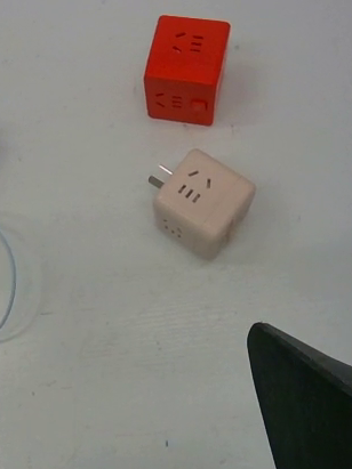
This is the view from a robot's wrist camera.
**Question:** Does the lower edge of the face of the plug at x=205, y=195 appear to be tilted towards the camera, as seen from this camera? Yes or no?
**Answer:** yes

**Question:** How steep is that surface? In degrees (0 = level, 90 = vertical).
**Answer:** 3°

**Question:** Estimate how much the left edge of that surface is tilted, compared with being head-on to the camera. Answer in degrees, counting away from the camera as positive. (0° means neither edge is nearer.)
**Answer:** 0

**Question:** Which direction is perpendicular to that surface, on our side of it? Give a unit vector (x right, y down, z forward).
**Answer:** (-0.06, -0.31, -0.95)

